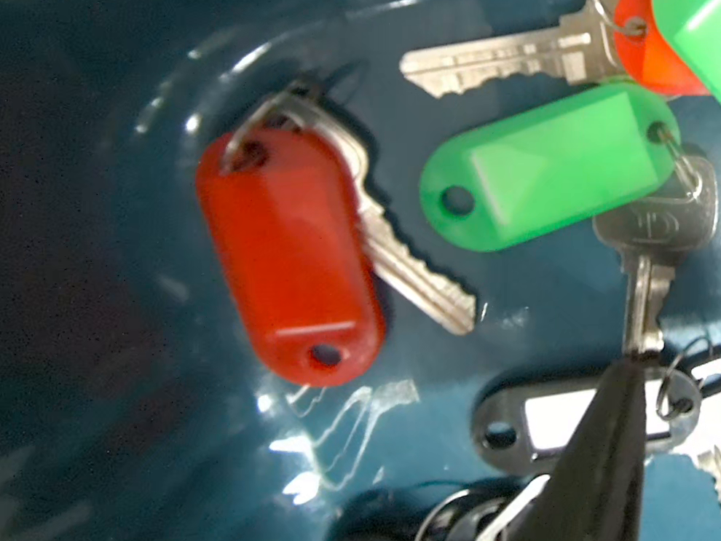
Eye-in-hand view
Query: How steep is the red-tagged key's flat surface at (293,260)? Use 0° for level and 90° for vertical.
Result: 2°.
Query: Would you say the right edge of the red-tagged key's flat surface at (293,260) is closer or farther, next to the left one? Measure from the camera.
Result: Closer.
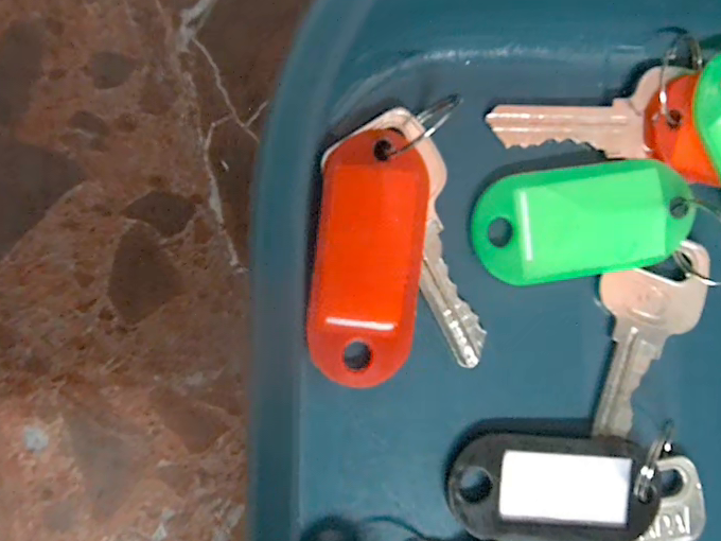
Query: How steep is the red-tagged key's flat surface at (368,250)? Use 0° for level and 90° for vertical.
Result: 9°.
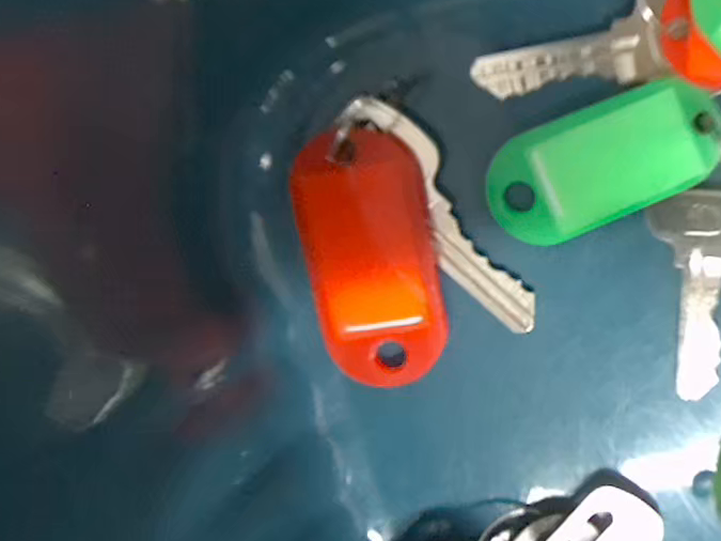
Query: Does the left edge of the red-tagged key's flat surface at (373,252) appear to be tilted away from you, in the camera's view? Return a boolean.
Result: True
